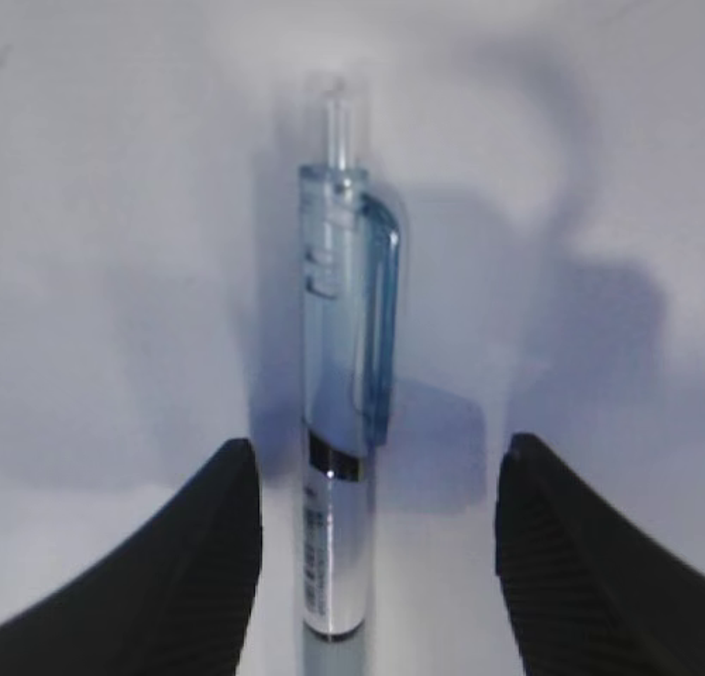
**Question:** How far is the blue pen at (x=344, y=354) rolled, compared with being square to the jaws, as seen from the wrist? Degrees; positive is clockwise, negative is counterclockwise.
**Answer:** 1

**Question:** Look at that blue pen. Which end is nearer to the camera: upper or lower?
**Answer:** upper

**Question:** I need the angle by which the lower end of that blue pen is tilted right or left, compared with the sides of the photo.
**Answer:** 0 deg

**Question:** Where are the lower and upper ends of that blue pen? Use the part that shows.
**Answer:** (x=341, y=641) and (x=345, y=83)

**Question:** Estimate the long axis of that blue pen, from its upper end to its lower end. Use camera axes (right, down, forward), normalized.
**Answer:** x=-0.01, y=0.96, z=0.28

